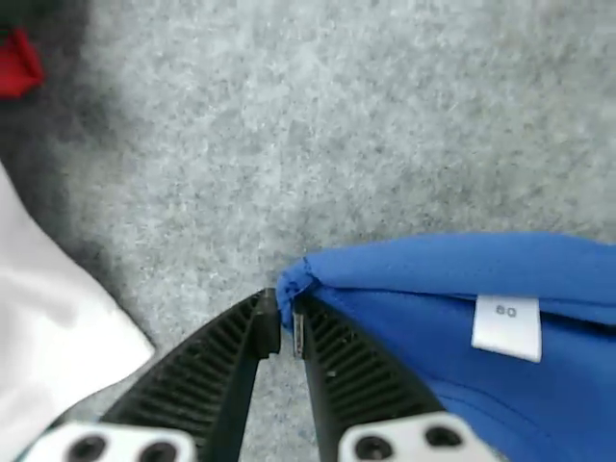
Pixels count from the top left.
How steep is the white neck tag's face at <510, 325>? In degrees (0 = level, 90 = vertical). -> 27°
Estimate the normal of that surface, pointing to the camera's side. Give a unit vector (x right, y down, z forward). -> (-0.21, -0.27, -0.94)
